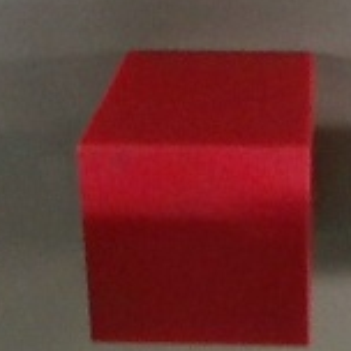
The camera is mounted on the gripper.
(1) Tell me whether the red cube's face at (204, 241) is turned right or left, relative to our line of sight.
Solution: left
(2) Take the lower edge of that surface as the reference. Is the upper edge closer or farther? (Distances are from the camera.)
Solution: closer
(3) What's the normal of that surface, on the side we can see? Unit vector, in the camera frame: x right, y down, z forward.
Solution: [-0.16, 0.48, -0.86]
